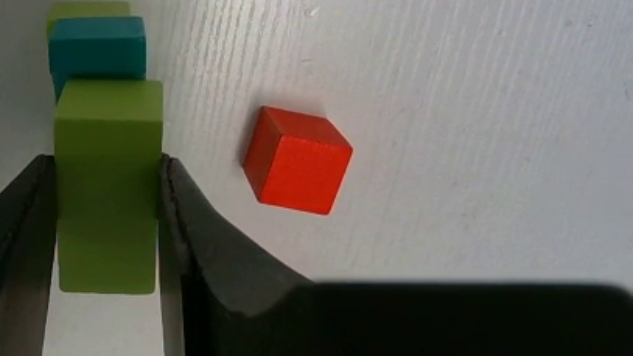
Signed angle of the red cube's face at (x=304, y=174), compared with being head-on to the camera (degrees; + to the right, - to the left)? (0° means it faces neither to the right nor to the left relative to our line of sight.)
16

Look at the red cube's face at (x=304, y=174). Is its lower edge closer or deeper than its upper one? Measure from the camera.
Deeper.

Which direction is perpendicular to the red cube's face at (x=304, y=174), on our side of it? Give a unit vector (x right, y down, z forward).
x=0.26, y=0.45, z=-0.85

